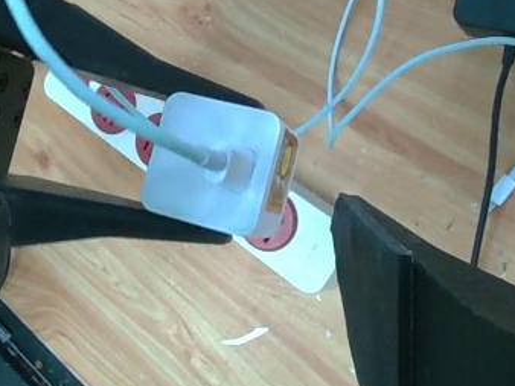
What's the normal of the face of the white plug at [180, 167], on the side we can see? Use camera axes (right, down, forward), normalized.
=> [-0.23, -0.07, -0.97]
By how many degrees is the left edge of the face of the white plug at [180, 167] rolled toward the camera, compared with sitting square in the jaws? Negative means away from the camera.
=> -18
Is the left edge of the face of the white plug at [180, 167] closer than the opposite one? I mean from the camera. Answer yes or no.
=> no
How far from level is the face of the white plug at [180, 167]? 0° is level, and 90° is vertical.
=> 11°
